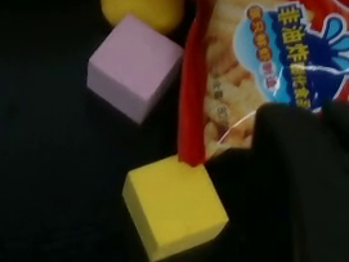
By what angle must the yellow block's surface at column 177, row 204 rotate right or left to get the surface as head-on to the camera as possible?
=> Turn it 6° left
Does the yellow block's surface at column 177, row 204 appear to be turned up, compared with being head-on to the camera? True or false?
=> True
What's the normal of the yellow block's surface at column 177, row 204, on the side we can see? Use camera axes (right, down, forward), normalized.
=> [0.10, -0.33, -0.94]
